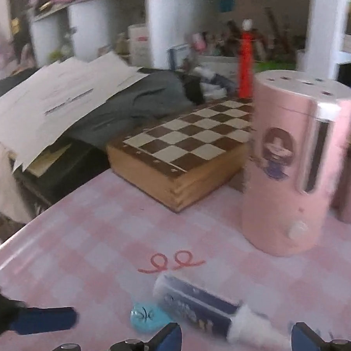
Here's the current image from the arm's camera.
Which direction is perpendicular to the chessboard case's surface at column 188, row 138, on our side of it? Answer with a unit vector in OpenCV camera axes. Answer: x=-0.09, y=-0.83, z=-0.55
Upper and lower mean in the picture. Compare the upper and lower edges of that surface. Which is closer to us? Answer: The lower edge
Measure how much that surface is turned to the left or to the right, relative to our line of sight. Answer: To the left by 6 deg
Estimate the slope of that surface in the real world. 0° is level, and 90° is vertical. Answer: 1 deg
